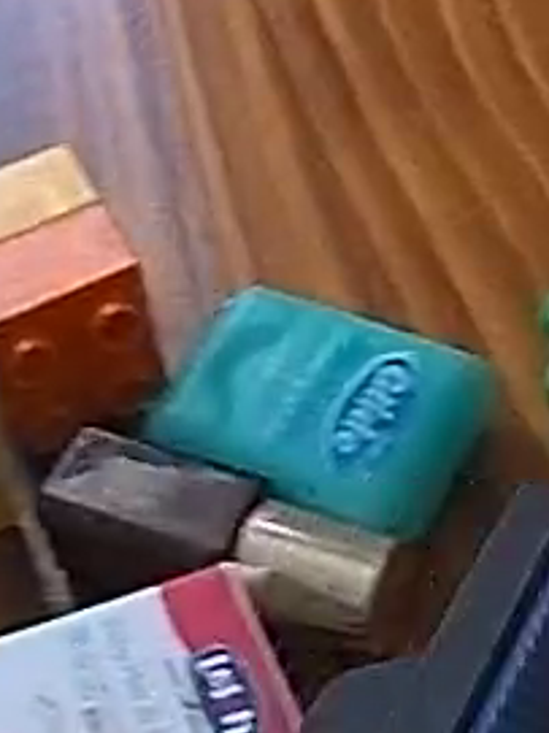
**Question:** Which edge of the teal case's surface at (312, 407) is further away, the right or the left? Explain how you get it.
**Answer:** Normal (right, down, forward): (-0.17, -0.69, -0.71)
Result: left

